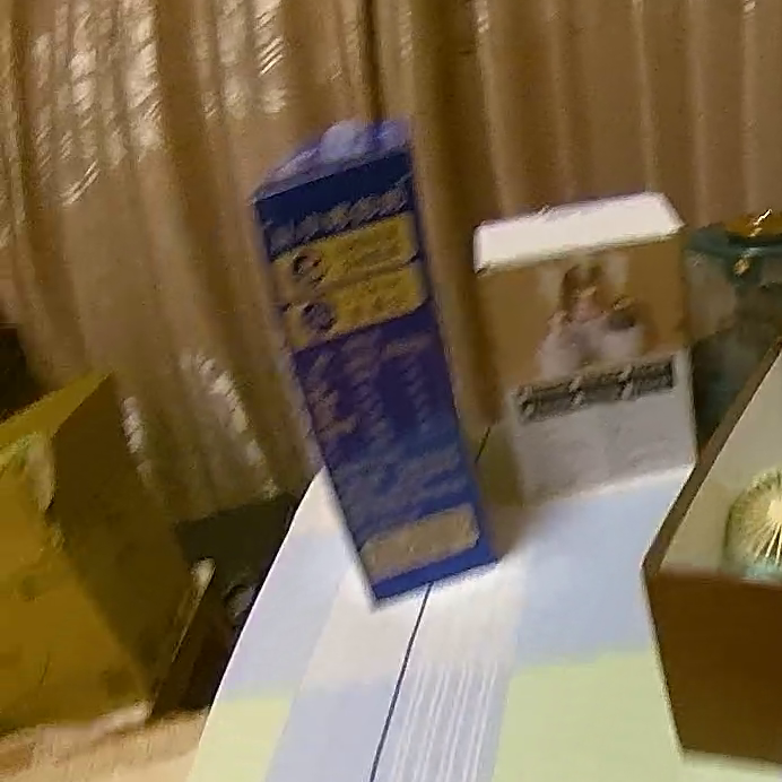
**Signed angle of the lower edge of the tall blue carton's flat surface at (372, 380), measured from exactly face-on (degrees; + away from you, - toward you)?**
20

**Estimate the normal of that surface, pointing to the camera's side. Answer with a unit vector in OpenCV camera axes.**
(0.05, 0.36, -0.93)

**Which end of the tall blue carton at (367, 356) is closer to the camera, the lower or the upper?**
Upper

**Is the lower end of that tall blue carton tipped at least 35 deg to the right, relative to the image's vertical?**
Nope

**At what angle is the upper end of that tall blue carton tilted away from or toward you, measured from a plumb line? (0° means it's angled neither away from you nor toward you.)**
0 deg

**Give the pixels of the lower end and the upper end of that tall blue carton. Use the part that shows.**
(435, 583) and (324, 128)

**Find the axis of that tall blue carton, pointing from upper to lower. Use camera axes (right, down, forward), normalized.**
(0.28, 0.89, 0.36)

